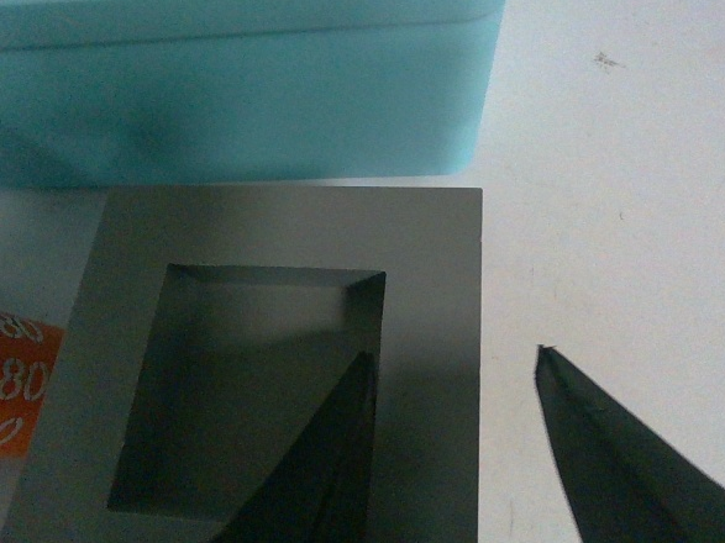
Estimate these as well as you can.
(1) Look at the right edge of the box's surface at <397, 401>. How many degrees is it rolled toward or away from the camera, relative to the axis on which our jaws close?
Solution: 6 deg toward
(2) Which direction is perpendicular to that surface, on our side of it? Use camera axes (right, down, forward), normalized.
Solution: x=-0.15, y=-0.35, z=-0.93
